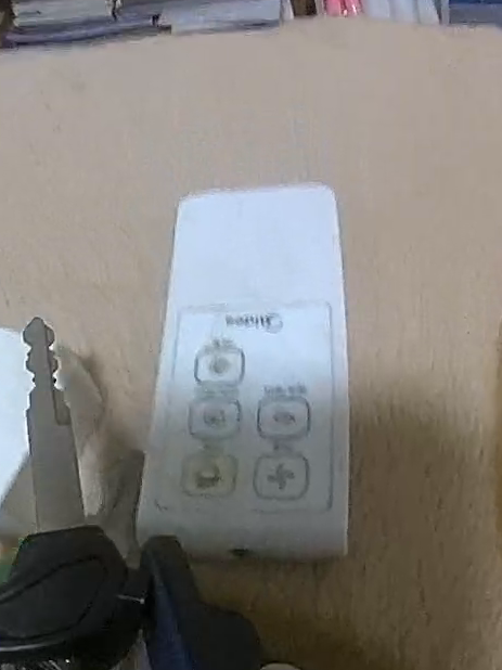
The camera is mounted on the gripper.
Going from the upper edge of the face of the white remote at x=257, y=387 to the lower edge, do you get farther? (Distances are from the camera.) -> no
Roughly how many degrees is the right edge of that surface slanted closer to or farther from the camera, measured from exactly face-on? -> closer to the camera by 5°
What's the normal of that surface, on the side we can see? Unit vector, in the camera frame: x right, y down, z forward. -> (-0.10, -0.55, -0.83)
